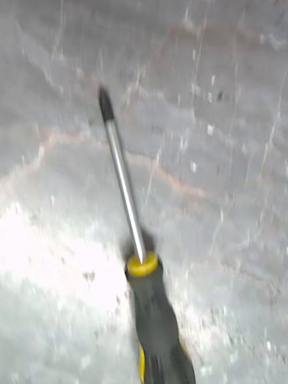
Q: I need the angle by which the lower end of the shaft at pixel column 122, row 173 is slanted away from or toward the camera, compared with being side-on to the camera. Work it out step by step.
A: Ends: lower column 143, row 263; upper column 101, row 87
Axis, upper to lower (right, down, forward): x=0.24, y=0.91, z=0.33
Result: 17 degrees away.
